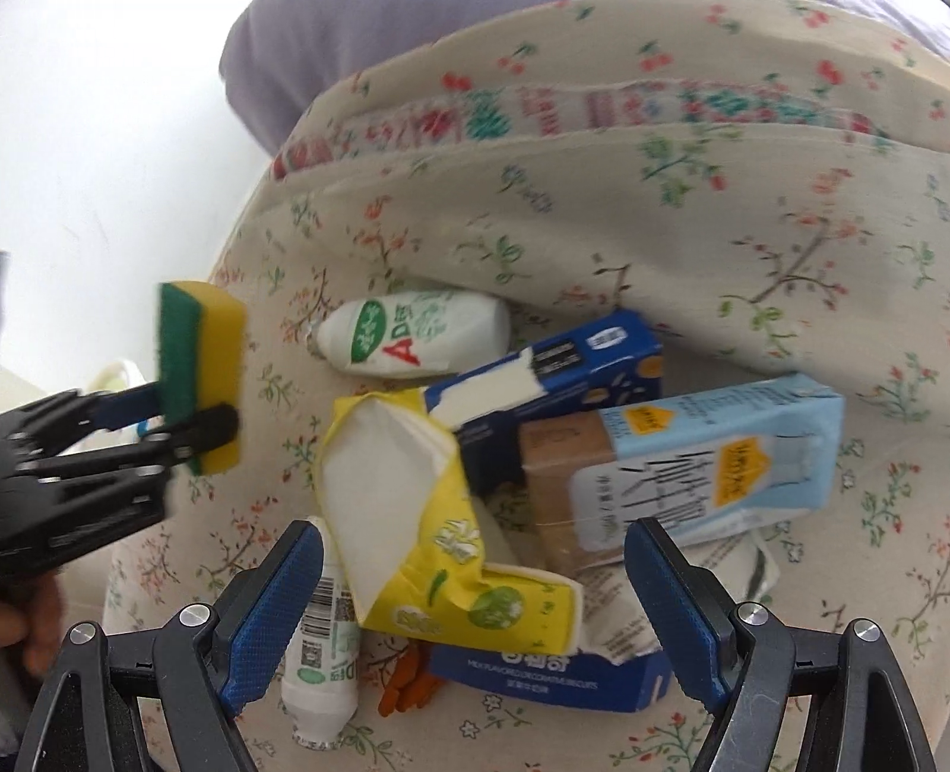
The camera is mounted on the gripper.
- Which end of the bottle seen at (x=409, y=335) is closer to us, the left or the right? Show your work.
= Ends: right (x=510, y=328); left (x=307, y=345)
Axis, left to right (right, down, forward): (0.94, -0.02, -0.33)
Result: right
